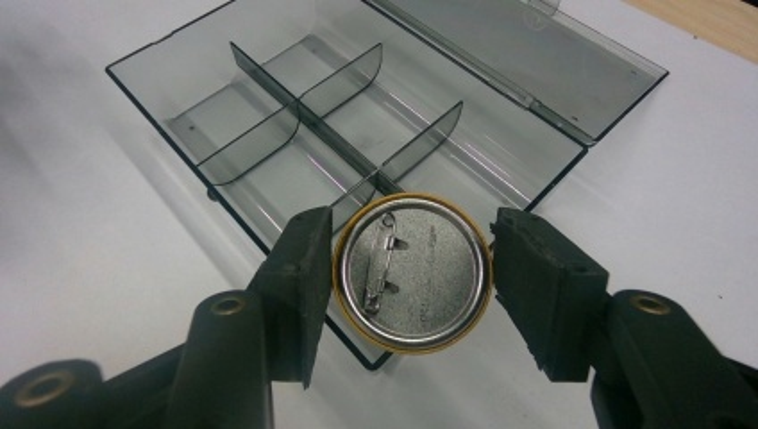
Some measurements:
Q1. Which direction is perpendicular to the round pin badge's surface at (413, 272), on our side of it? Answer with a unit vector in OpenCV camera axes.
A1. (0.00, -0.24, -0.97)

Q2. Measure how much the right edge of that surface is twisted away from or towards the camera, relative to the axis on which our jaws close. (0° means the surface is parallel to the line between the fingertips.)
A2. 1 degree towards the camera.

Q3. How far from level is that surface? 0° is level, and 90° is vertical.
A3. 13 degrees.

